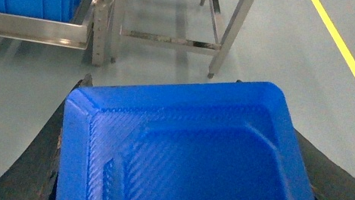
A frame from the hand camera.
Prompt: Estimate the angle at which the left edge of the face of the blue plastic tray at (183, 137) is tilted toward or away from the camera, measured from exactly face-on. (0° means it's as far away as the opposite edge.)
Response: toward by 6 degrees

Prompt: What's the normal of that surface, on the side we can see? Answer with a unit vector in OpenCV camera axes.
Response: (0.09, -0.18, -0.98)

